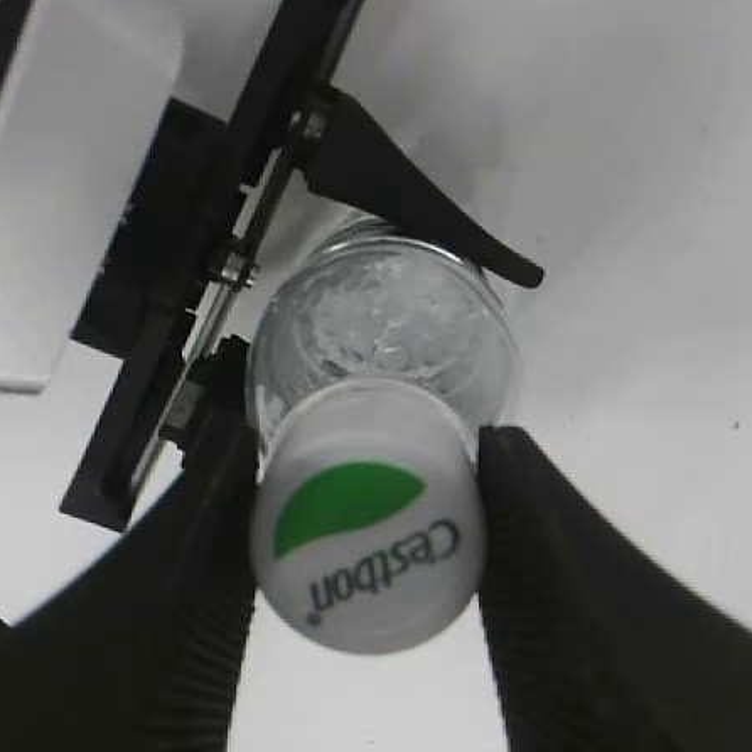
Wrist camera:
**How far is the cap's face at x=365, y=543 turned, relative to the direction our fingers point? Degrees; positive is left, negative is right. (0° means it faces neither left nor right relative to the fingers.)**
-1

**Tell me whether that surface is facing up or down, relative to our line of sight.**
down

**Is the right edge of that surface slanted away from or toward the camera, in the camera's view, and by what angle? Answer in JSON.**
{"direction": "away", "degrees": 2}

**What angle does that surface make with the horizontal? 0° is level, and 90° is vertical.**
9°

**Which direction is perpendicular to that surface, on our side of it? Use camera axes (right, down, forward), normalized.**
(0.04, 0.21, -0.98)

